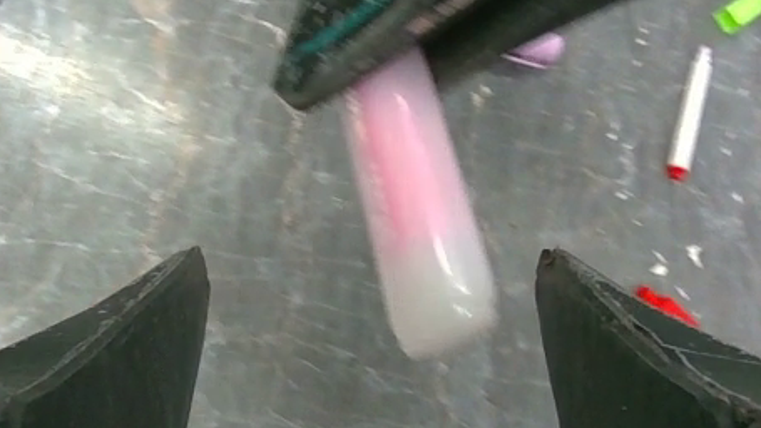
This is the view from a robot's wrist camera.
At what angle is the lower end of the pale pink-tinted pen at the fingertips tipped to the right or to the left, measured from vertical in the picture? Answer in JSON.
{"direction": "right", "degrees": 15}
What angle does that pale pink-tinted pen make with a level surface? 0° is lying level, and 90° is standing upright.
13 deg
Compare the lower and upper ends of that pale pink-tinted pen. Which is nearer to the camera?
the lower end
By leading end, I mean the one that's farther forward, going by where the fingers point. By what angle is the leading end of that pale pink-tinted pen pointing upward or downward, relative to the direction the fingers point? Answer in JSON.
{"direction": "up", "degrees": 17}
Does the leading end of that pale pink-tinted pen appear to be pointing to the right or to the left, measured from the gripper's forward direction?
left
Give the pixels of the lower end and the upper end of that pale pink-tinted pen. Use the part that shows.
(x=457, y=350) and (x=380, y=60)
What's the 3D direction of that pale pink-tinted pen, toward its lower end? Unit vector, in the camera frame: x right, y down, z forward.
[0.23, 0.92, -0.32]
